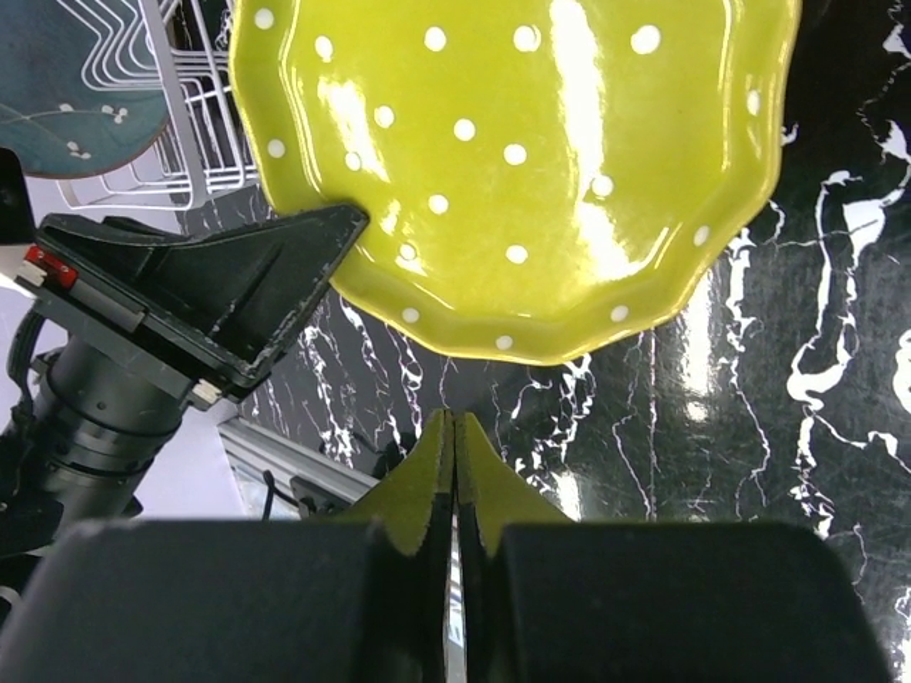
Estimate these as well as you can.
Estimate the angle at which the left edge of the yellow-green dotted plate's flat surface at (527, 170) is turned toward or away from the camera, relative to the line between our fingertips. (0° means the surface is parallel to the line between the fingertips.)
26 deg away
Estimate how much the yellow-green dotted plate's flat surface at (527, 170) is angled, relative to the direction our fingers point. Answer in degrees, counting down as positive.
-21
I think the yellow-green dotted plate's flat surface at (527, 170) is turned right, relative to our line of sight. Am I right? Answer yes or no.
no
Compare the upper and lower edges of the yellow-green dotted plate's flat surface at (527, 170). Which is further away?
lower
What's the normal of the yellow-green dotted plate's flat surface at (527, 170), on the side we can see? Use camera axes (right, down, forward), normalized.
(-0.45, 0.43, -0.79)
